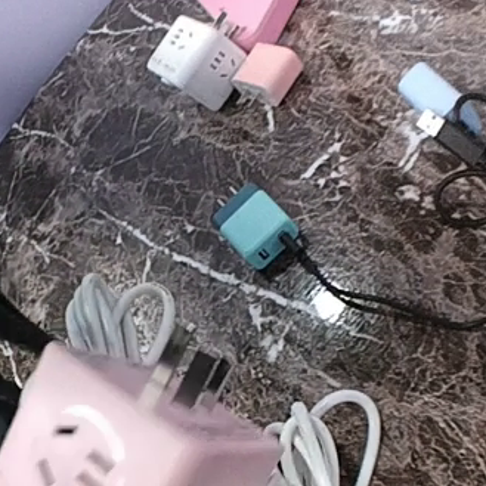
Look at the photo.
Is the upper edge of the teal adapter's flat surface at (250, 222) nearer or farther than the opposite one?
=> Farther
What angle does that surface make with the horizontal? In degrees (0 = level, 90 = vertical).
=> 4 deg
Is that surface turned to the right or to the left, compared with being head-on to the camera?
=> Left
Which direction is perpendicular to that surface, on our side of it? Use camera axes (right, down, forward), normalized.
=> x=-0.39, y=-0.39, z=-0.84
